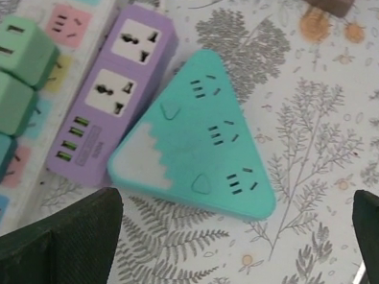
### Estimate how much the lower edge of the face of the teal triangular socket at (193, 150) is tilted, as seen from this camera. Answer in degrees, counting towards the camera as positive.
13

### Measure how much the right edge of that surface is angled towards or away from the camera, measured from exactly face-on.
Away from the camera by 6 degrees.

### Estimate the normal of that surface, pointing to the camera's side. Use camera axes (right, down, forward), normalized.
[0.10, -0.24, -0.97]

